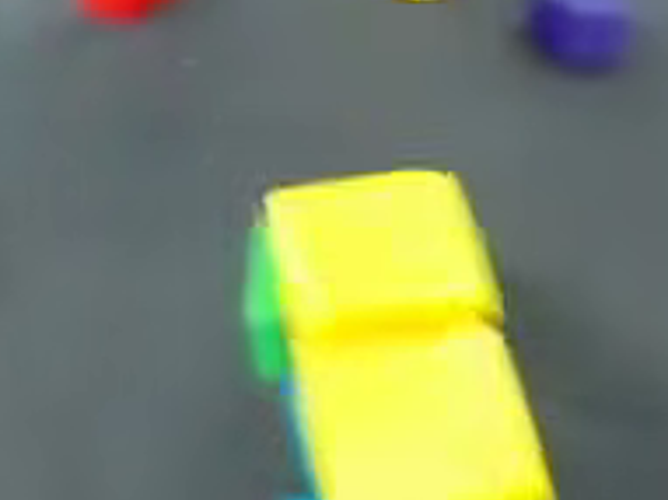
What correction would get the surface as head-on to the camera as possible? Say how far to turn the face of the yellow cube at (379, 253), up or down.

turn it 37 degrees down

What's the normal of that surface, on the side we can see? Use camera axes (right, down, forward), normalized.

(-0.03, -0.61, -0.79)

